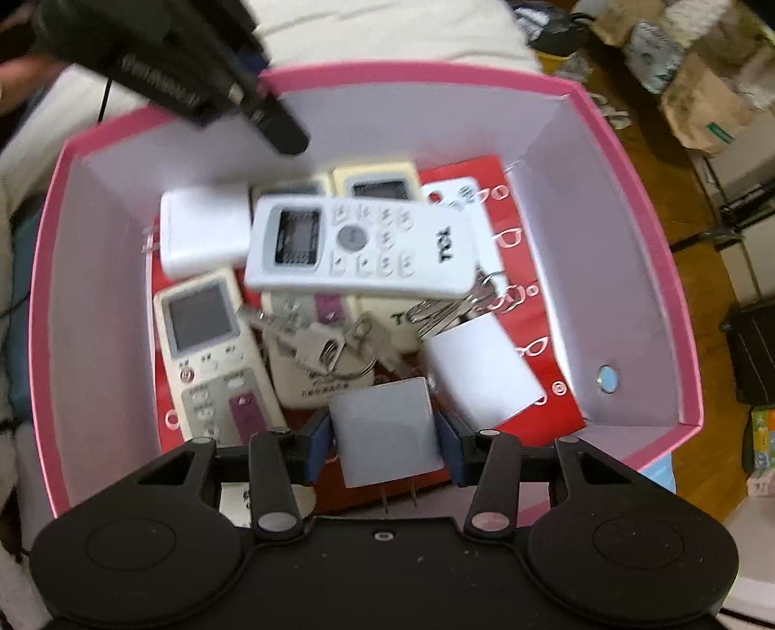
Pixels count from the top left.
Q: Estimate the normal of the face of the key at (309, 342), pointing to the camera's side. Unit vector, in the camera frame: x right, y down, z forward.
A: (0.22, -0.31, -0.93)
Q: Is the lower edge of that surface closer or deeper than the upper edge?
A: Closer
